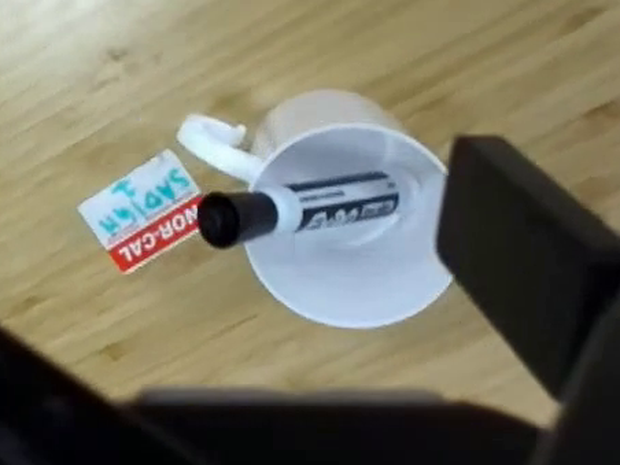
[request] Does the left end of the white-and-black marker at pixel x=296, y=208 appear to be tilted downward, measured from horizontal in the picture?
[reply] yes
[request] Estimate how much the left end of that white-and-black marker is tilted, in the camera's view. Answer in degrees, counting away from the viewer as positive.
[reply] -48
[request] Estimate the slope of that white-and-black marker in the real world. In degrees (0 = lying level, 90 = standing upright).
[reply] 44°
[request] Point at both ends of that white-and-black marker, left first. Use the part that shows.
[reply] x=198, y=223 and x=399, y=193
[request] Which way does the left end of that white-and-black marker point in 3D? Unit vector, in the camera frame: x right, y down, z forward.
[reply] (-0.66, 0.14, -0.74)
